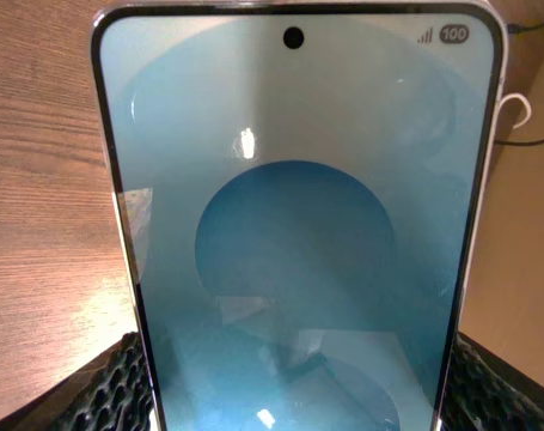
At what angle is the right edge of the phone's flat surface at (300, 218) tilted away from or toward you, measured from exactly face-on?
Toward me by 1°

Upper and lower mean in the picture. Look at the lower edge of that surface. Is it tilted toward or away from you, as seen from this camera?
Away from me

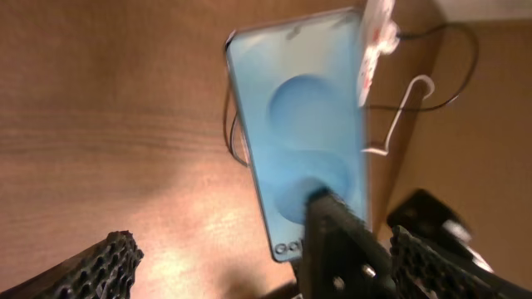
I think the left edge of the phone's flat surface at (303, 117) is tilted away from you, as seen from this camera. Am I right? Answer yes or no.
No

